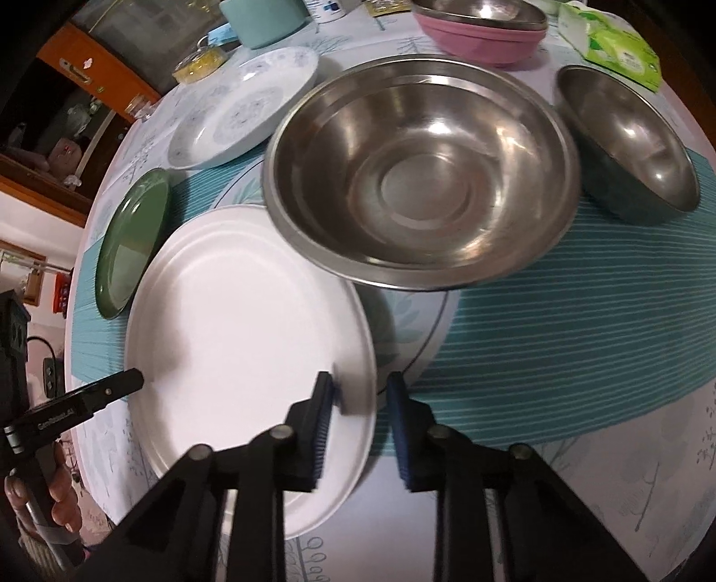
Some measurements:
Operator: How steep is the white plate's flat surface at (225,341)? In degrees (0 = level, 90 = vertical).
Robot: 2°
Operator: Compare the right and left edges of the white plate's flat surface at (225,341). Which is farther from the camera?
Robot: Left
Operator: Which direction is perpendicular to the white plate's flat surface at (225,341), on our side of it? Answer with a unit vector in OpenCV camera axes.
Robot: [-0.26, -0.19, -0.95]
